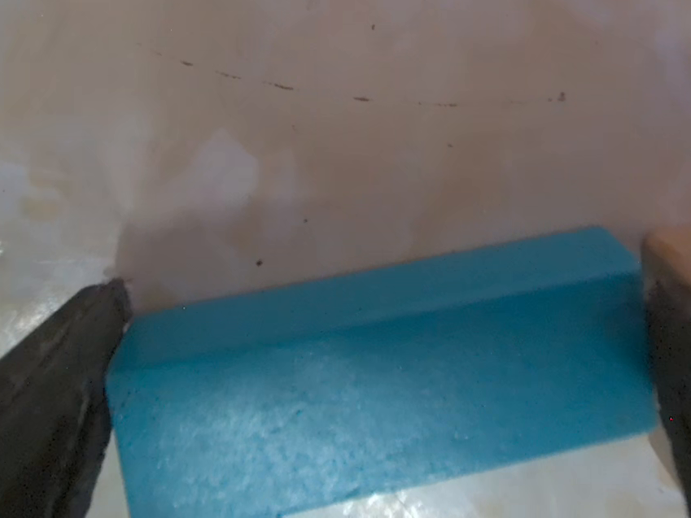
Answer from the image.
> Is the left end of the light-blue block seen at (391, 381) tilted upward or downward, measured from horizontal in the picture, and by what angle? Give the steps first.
Ends: left (102, 443); right (660, 322)
Result: Downward by 12°
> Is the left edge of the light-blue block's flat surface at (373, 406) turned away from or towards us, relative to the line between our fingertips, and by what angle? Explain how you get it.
Normal (right, down, forward): x=0.04, y=0.42, z=-0.91
Line between the fingertips: x=1.00, y=0.01, z=-0.05
Result: Towards us by 5°
